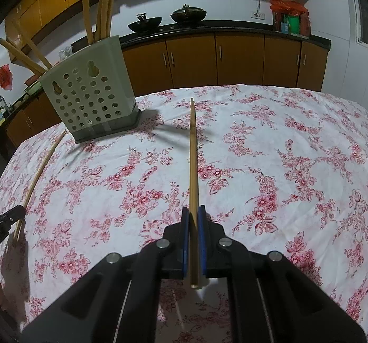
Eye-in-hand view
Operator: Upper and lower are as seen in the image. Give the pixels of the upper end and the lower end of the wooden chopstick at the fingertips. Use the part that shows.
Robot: (x=193, y=98) and (x=194, y=288)
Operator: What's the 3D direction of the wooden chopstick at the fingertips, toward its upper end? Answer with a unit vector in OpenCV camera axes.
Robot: (0.03, -0.73, 0.68)
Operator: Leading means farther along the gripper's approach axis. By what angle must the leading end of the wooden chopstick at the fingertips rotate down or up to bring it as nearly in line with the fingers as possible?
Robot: Turn it 32 deg down
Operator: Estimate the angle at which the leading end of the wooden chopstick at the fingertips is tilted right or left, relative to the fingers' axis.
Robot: 0 deg
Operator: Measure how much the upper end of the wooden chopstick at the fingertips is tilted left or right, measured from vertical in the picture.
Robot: 0 deg
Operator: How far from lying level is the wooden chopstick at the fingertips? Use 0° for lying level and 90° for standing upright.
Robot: 3 deg
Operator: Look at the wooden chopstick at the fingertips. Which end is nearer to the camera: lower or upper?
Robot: The lower end
